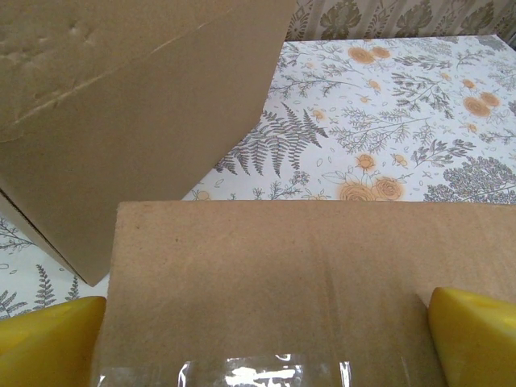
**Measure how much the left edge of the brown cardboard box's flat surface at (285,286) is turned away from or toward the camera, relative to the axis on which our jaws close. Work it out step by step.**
Normal (right, down, forward): (0.17, -0.55, -0.82)
Line between the fingertips: (1.00, -0.02, -0.02)
Result: 11° toward

